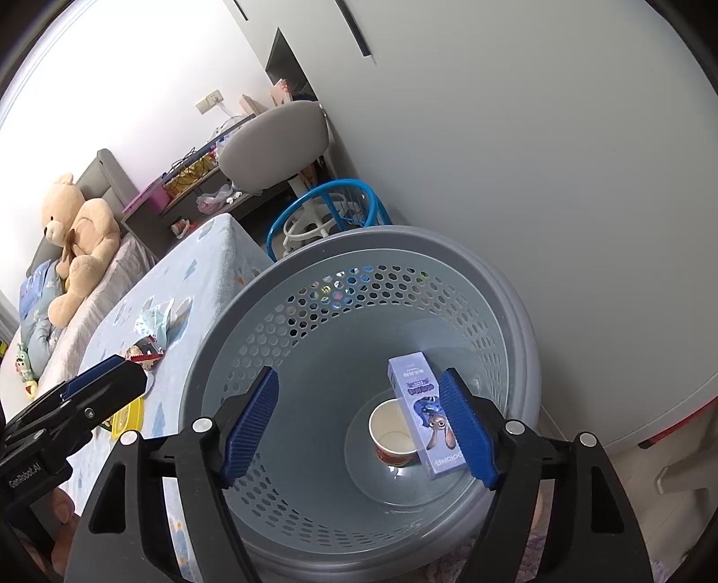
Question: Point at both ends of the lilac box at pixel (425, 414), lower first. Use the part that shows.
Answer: (446, 474) and (402, 353)

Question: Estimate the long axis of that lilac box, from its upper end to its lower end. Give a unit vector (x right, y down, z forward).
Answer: (0.18, 0.59, -0.79)

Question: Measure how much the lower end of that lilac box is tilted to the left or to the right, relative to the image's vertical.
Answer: 20° to the right

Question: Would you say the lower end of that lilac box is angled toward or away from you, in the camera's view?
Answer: toward me

